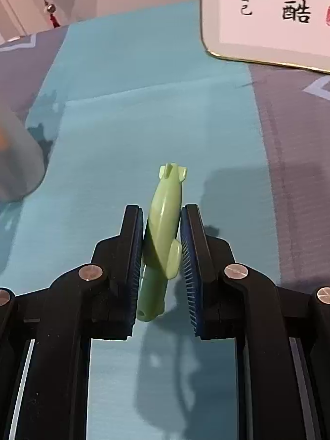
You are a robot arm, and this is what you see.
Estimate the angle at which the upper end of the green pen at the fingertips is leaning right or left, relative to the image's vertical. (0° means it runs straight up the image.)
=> 8 degrees right
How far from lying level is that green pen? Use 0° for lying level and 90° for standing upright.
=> 18 degrees
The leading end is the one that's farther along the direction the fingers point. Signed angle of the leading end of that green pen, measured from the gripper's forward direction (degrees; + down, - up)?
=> -57
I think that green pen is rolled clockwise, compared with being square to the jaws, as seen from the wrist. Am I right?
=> yes
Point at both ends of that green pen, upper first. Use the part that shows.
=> x=173, y=163 and x=150, y=322
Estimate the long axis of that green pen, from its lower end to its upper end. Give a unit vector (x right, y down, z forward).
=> (0.14, -0.99, 0.04)
